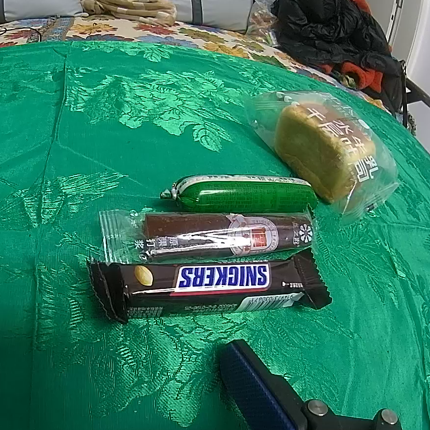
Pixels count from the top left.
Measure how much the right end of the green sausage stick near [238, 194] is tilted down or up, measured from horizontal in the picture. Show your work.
Ends: right [316, 198]; left [160, 193]
Result: 2° down
